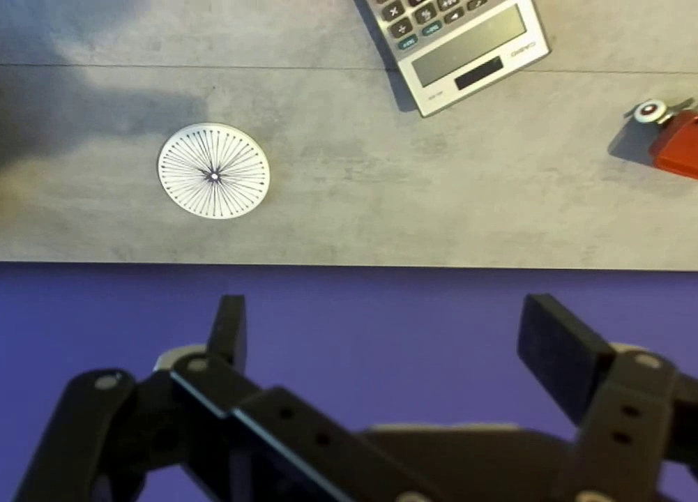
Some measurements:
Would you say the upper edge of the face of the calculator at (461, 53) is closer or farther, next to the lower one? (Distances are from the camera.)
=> closer
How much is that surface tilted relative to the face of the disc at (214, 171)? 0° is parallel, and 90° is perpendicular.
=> 9 degrees
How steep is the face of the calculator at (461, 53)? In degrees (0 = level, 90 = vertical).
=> 10 degrees
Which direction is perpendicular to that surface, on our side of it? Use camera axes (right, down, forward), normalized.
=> x=-0.01, y=0.56, z=-0.83
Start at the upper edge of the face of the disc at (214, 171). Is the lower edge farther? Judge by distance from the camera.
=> yep
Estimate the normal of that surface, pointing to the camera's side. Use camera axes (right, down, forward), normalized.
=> x=0.06, y=0.67, z=-0.74
